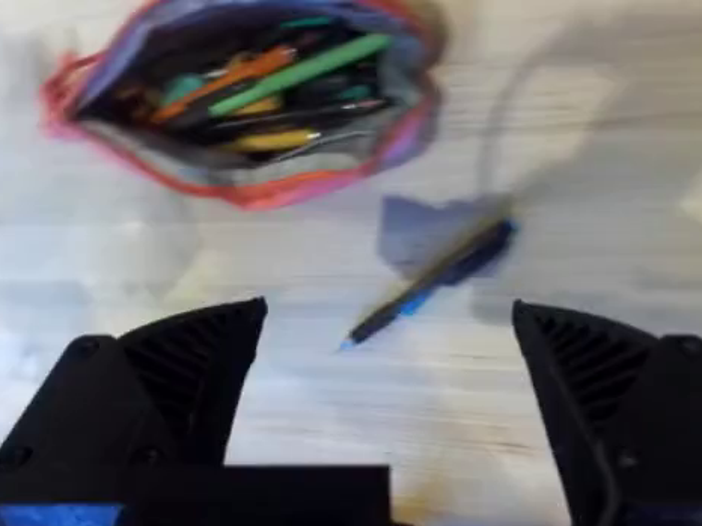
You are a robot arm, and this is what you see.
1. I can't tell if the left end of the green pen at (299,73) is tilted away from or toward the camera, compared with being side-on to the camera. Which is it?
away from the camera
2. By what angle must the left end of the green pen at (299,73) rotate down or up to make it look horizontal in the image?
turn it up by 23°
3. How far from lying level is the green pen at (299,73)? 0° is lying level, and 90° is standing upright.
10°
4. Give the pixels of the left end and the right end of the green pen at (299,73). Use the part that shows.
(209,111) and (389,35)
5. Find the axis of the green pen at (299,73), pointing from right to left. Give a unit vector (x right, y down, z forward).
[-0.91, 0.31, 0.26]
